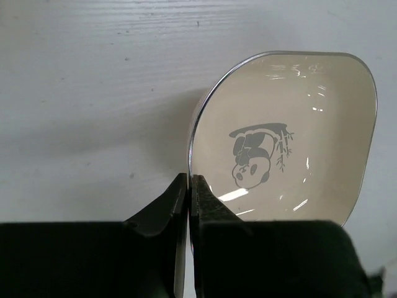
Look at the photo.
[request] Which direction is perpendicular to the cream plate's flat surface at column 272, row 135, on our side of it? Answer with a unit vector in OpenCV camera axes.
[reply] x=0.33, y=0.30, z=-0.90
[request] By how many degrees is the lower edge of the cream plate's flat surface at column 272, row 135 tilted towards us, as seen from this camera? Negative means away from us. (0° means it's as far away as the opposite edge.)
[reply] -18
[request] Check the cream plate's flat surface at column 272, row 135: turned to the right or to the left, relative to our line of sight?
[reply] To the right.
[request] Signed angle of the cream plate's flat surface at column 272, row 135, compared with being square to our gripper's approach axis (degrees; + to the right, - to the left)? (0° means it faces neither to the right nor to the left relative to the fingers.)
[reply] 22
